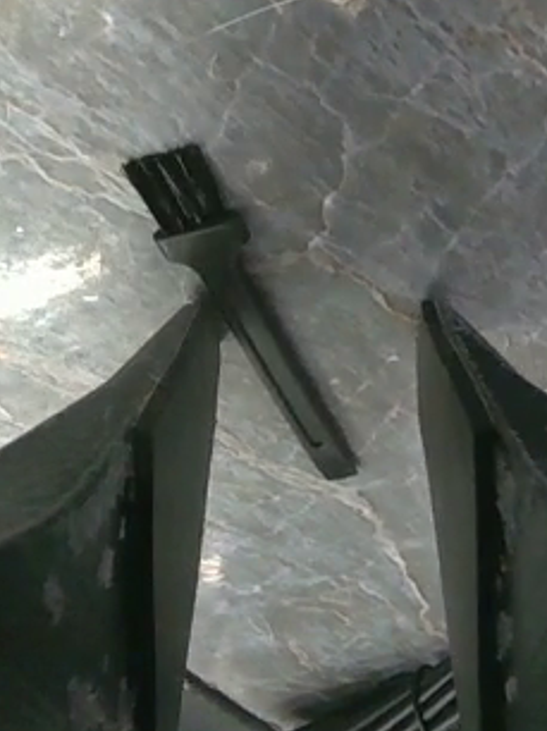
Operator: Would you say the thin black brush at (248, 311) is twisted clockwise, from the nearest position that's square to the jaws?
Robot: No
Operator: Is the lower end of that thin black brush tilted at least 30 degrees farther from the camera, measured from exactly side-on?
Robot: Yes
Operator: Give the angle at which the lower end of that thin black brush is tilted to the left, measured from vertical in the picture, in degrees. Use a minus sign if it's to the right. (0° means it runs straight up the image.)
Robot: -30
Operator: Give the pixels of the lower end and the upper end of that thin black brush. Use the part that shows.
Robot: (346, 477) and (153, 147)
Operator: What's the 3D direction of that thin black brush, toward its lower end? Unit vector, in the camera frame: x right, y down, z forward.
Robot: (0.37, 0.61, 0.70)
